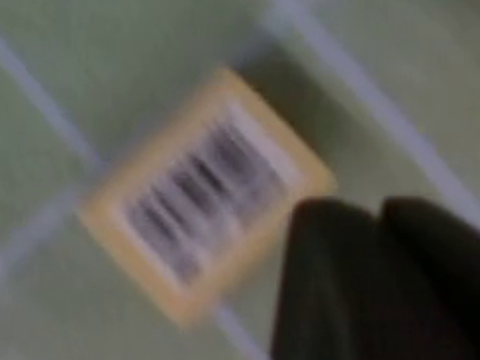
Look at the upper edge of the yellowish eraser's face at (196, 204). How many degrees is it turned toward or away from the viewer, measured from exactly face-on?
7 degrees toward
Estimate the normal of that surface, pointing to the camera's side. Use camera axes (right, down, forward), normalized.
x=0.12, y=0.09, z=-0.99
